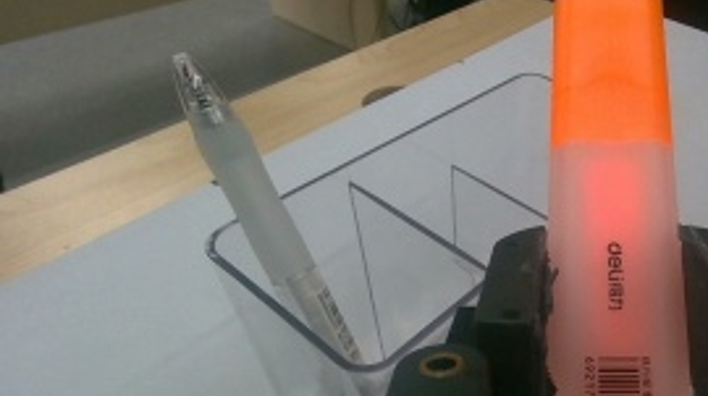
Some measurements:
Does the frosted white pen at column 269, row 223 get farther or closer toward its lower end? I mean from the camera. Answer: Farther.
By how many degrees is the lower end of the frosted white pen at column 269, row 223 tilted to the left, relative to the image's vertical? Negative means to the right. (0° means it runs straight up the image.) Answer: -29
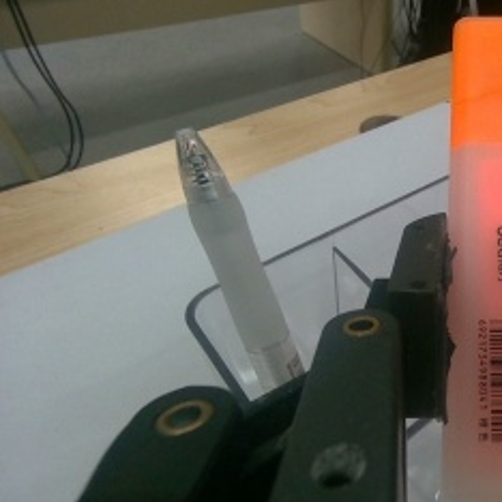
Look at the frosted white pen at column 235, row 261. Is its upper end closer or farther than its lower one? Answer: Closer.
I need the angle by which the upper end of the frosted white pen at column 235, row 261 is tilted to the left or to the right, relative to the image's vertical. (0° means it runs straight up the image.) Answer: 22° left.
